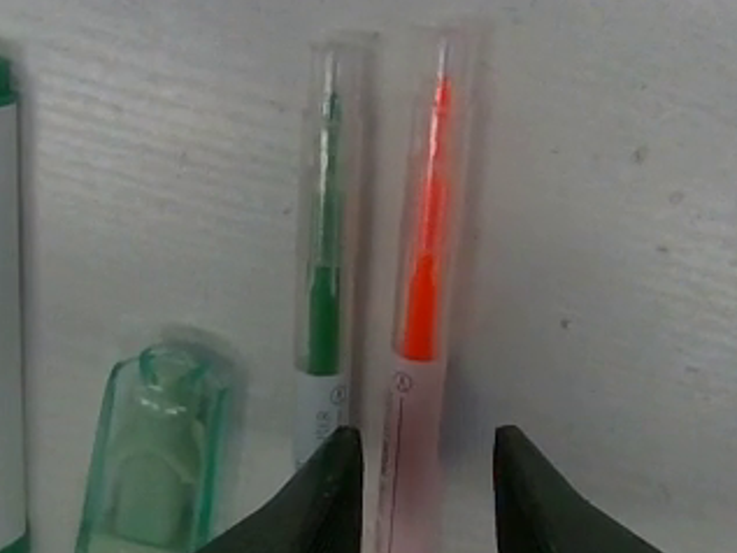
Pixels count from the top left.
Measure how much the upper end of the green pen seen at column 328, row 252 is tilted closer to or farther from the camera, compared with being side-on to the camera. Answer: 17 degrees closer.
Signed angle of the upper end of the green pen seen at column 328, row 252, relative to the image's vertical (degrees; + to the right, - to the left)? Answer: 3
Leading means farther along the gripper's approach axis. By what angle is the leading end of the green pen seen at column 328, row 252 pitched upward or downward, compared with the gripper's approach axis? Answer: 60 degrees up.
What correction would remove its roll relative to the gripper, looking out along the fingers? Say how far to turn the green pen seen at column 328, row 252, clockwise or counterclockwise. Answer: Turn it 6 degrees CCW.
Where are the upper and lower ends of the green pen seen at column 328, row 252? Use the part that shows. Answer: column 339, row 33 and column 318, row 466
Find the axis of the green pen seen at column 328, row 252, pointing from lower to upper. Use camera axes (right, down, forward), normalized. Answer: [0.06, -0.95, -0.31]
